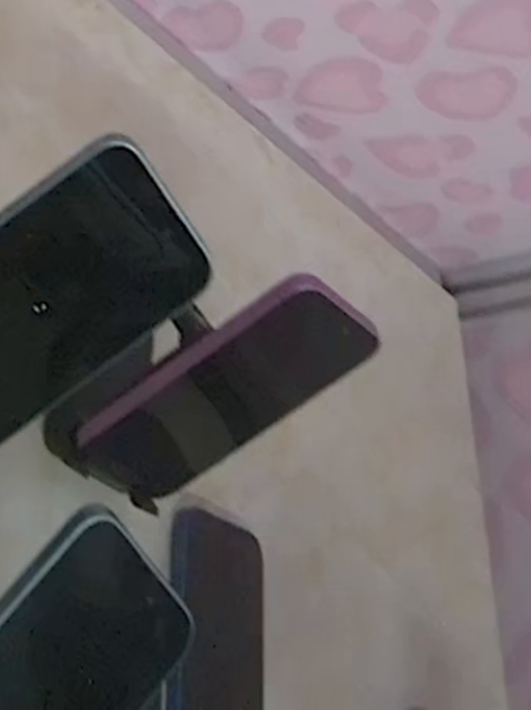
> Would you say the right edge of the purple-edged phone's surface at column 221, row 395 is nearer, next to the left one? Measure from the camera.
no
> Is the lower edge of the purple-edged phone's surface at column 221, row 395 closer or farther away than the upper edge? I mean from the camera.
farther away
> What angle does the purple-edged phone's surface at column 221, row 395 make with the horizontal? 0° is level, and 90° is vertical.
69 degrees
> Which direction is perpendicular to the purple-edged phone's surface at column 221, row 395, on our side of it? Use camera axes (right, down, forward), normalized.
x=0.25, y=0.81, z=-0.52
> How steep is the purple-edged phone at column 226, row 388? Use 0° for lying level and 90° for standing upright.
69 degrees
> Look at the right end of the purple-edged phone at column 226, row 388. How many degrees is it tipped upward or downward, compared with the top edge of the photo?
up by 33 degrees
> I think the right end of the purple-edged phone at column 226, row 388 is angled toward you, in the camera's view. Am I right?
yes
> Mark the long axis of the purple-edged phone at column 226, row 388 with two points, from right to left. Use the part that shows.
column 358, row 301 and column 88, row 479
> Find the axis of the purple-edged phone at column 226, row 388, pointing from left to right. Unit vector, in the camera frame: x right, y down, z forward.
x=0.81, y=-0.47, z=-0.35
